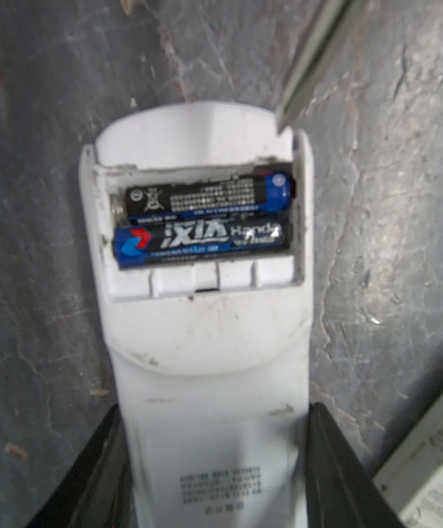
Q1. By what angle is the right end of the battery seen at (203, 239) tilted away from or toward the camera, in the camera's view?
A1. Away by 1°

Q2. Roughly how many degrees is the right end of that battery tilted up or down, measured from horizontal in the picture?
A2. Up by 8°

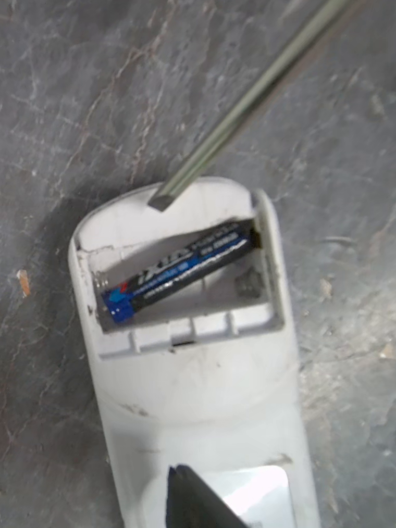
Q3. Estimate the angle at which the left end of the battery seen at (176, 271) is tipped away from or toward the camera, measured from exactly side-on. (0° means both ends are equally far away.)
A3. Toward by 4°

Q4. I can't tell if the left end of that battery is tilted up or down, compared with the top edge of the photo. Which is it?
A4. Down

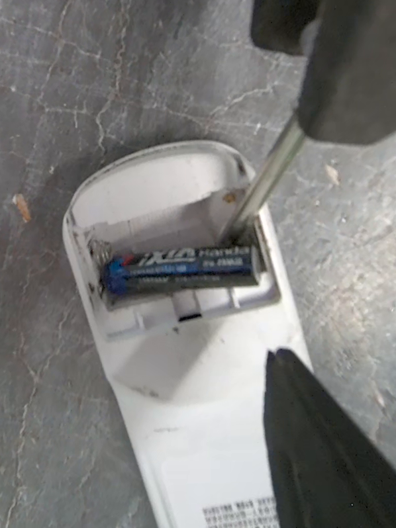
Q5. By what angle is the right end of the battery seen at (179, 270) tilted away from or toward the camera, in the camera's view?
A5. Toward by 12°

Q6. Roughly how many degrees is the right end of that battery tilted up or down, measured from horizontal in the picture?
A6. Up by 6°

